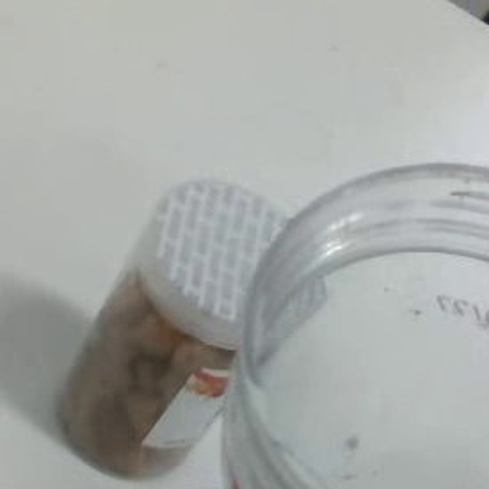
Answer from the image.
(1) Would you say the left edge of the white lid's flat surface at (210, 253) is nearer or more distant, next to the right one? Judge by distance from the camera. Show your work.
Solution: Normal (right, down, forward): [0.44, -0.58, -0.69]
Result: nearer
